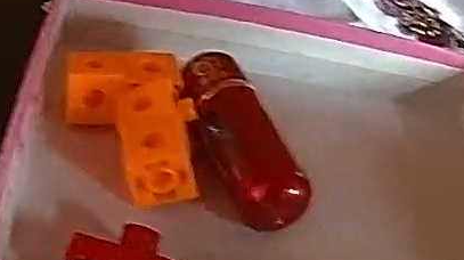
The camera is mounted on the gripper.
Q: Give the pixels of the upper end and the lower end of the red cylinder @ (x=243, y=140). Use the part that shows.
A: (x=201, y=53) and (x=284, y=227)
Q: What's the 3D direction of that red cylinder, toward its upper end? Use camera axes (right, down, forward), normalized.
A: (-0.35, -0.74, 0.58)
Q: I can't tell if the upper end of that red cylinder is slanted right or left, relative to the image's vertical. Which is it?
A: Left
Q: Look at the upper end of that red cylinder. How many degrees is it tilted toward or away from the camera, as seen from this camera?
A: Away by 35°
